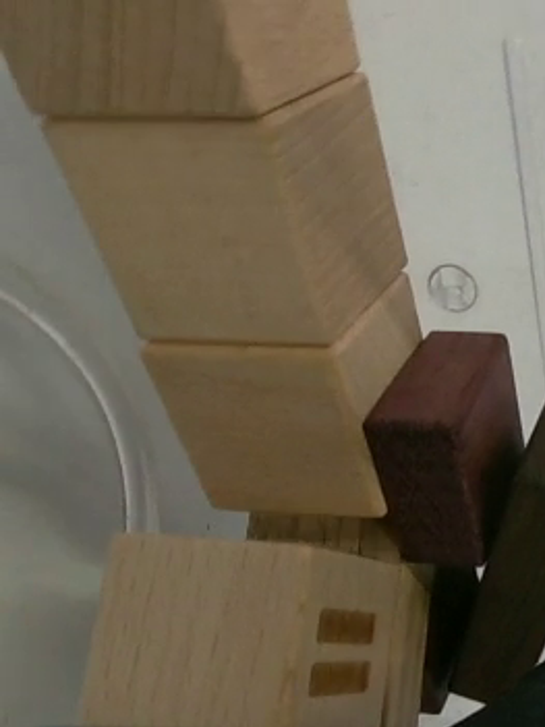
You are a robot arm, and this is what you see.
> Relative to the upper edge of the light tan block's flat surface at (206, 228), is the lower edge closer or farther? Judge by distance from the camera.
farther
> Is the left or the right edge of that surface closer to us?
the right edge
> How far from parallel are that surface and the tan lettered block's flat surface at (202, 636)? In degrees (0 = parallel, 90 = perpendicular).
48 degrees
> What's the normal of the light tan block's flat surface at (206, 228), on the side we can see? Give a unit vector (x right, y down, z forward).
[-0.36, 0.52, -0.77]
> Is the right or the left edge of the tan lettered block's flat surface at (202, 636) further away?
the left edge
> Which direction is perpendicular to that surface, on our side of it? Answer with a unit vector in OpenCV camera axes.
[-0.44, -0.29, -0.85]
